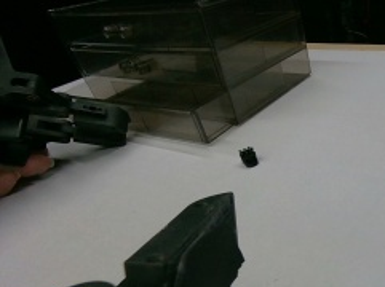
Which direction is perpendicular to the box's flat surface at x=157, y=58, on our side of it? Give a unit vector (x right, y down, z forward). (-0.71, 0.49, -0.51)
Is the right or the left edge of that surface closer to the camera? the right edge
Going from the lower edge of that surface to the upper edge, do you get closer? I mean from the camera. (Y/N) Y
